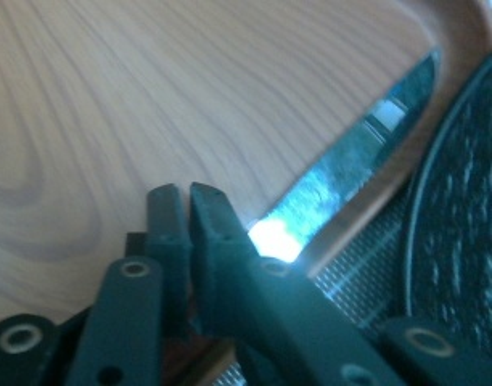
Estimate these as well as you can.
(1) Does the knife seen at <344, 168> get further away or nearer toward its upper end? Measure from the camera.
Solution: Further away
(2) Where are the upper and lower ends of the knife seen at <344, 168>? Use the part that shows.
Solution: <447, 55> and <264, 257>
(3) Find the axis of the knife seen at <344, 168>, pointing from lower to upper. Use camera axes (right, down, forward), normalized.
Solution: (0.65, -0.73, 0.23)
